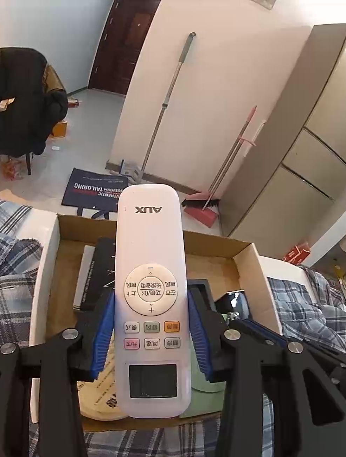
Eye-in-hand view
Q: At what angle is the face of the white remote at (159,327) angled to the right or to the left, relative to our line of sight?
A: 2° to the right
